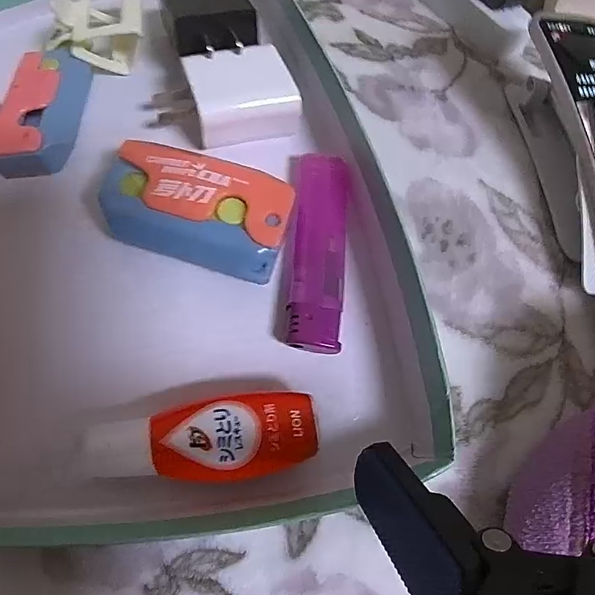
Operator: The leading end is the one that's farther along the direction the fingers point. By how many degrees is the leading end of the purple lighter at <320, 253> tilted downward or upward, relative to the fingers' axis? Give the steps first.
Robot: Ends: upper <325, 154>; lower <310, 352>
Axis, lower to upper (right, down, forward): (0.11, -0.93, 0.34)
Fingers: (-0.28, -0.22, 0.93)
Result: Up by 60 degrees
